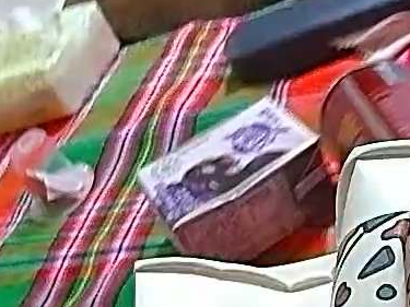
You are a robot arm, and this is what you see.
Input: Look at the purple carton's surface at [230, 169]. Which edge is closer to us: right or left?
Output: The right edge.
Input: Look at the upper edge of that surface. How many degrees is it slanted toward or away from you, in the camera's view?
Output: Away from me by 50 deg.
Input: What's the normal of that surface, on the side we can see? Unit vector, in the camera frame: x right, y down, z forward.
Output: x=-0.34, y=-0.74, z=-0.58
